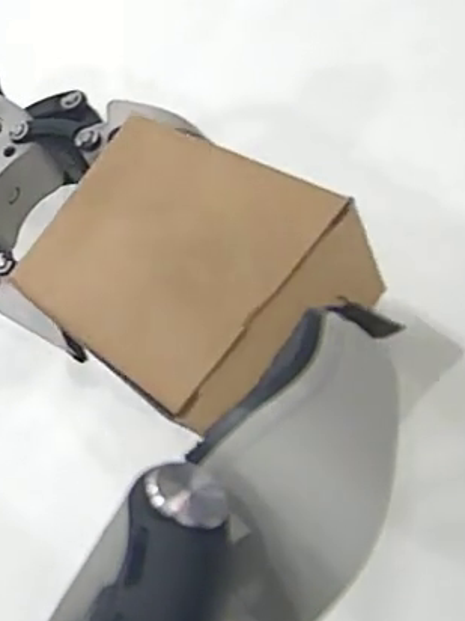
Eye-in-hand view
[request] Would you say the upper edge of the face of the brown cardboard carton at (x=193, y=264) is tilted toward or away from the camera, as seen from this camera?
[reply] away
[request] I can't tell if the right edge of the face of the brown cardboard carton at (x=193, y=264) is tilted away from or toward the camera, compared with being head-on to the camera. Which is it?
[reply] toward
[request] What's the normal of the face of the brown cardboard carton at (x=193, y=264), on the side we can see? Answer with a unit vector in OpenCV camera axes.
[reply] x=-0.21, y=-0.32, z=-0.92
